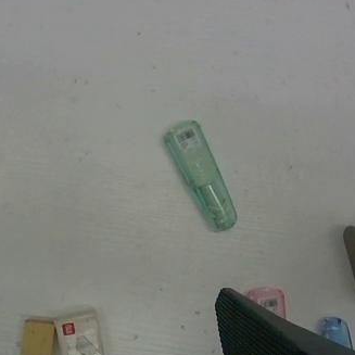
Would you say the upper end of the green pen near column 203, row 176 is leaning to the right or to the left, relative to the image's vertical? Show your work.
Ends: upper column 178, row 123; lower column 228, row 229
Result: left
